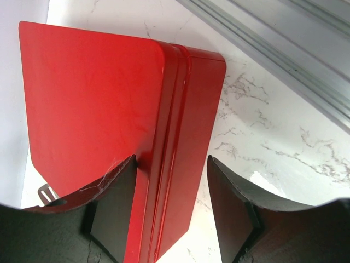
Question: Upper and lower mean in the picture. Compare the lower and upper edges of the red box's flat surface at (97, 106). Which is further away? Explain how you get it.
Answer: Normal (right, down, forward): x=-0.64, y=0.19, z=-0.75
Result: Lower

